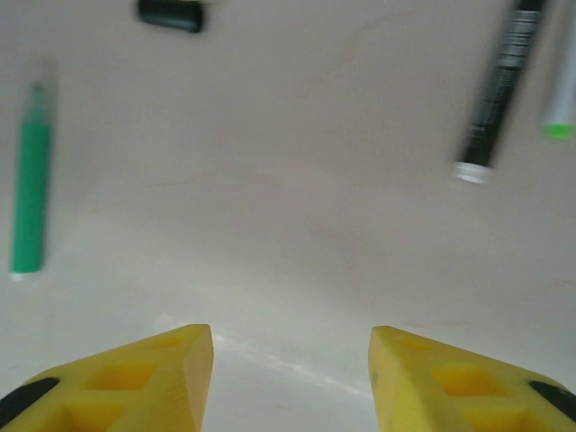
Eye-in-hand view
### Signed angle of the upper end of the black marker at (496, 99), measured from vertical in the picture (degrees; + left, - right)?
-20

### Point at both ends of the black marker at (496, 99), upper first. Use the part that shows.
(533, 0) and (468, 180)

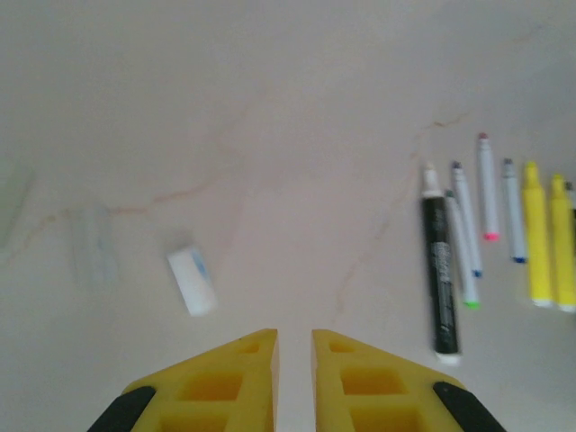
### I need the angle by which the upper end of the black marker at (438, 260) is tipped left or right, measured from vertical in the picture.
Left by 5°

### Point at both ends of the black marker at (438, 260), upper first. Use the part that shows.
(429, 164) and (448, 364)

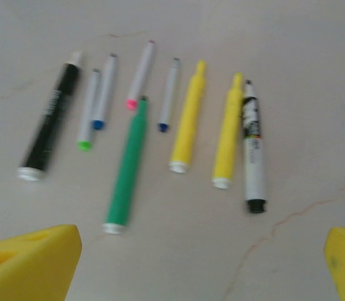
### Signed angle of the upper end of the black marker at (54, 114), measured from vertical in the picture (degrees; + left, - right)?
-21

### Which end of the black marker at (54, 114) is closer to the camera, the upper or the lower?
Lower

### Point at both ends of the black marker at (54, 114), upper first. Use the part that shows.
(79, 50) and (30, 180)

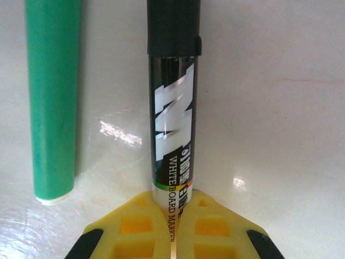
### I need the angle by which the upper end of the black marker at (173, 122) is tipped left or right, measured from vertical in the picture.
0°

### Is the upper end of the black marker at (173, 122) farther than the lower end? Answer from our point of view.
No

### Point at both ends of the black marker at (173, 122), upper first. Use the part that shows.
(173, 0) and (173, 241)

